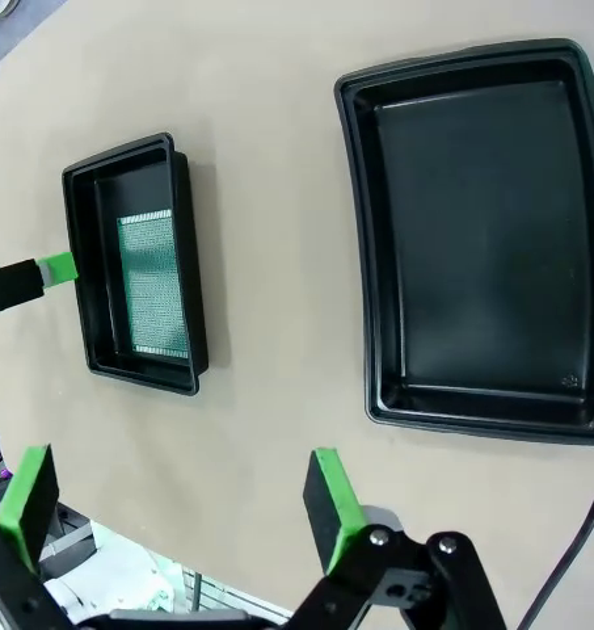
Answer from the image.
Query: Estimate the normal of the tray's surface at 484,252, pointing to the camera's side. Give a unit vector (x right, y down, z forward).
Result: x=-0.48, y=0.18, z=-0.86
